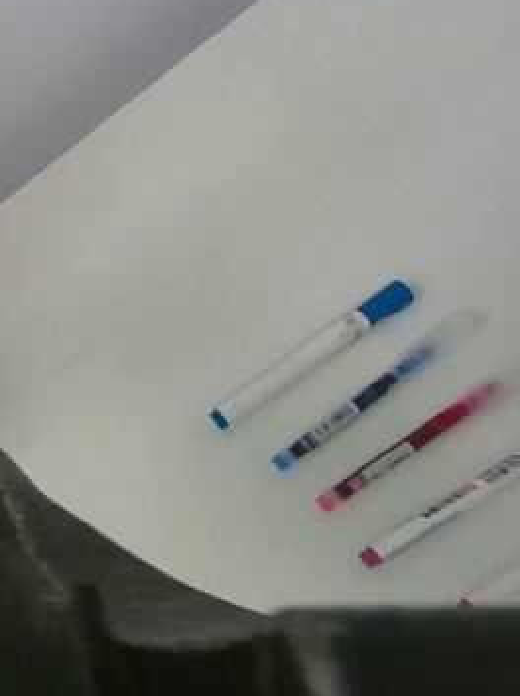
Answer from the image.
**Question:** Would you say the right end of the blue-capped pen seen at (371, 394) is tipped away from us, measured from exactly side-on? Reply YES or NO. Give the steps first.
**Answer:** Ends: right (476, 312); left (277, 467)
Axis, left to right (right, down, forward): (0.72, -0.62, 0.30)
Result: YES

